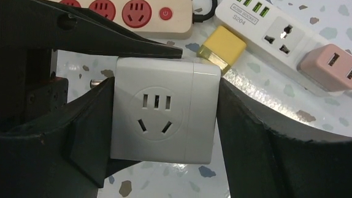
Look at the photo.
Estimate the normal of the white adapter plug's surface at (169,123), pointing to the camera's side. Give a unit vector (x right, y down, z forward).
[0.05, 0.16, -0.99]
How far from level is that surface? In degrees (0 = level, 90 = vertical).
13 degrees.
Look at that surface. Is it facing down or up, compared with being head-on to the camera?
Down.
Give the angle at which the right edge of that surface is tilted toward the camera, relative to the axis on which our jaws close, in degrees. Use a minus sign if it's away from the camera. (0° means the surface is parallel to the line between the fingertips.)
-1
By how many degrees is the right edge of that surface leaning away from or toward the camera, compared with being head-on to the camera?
Away by 1 degree.
